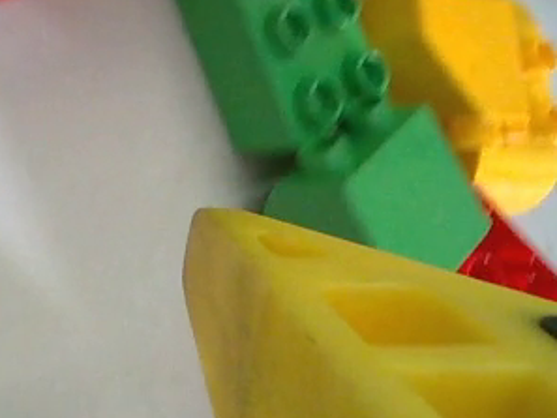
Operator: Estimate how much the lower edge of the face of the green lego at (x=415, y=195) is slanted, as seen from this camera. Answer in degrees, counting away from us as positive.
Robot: -4
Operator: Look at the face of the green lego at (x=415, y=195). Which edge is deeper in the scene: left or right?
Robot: right
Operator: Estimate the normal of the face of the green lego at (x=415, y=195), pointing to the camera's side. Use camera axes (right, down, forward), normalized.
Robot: x=0.69, y=-0.01, z=-0.73
